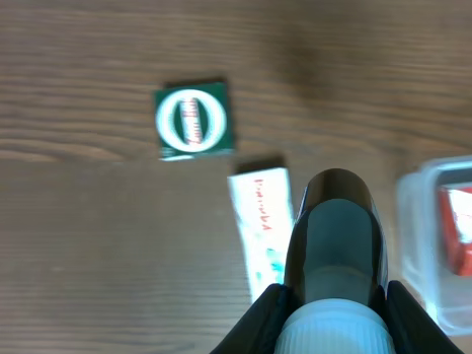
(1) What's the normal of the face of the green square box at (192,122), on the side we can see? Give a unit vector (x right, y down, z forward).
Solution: x=-0.14, y=-0.02, z=-0.99
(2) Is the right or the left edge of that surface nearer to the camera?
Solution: right
